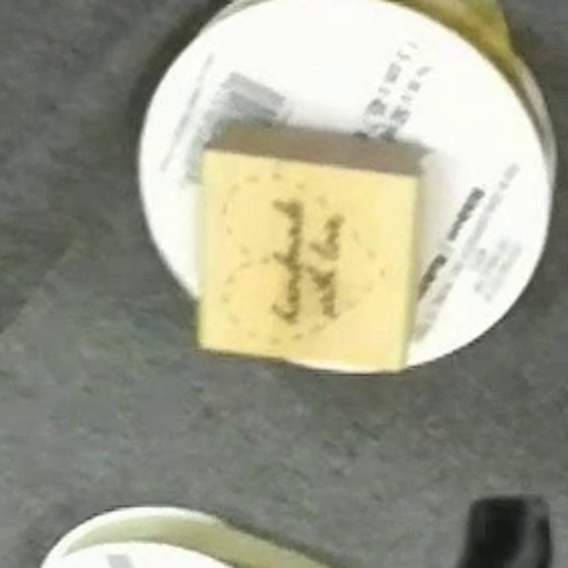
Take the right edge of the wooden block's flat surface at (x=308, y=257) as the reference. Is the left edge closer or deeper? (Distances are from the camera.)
Deeper.
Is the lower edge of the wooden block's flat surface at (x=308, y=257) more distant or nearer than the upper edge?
More distant.
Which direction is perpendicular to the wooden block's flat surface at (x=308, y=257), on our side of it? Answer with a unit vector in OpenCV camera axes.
x=-0.21, y=0.44, z=-0.87
